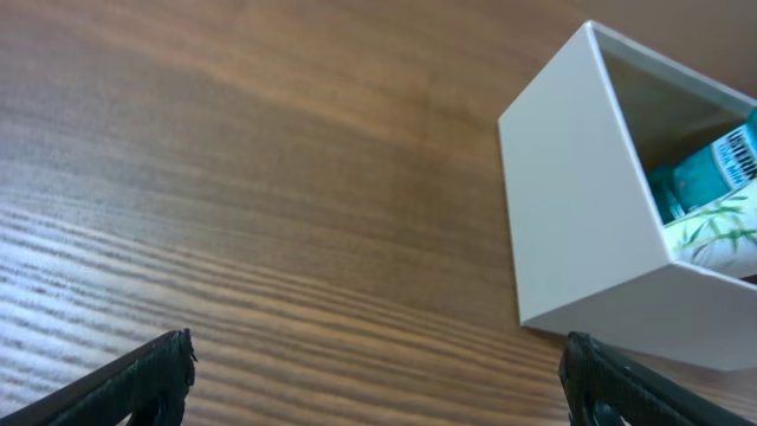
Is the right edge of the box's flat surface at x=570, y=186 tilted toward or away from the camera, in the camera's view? Toward.
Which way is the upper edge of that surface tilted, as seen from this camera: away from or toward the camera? Away.
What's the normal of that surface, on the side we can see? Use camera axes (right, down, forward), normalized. (-0.94, -0.27, -0.22)
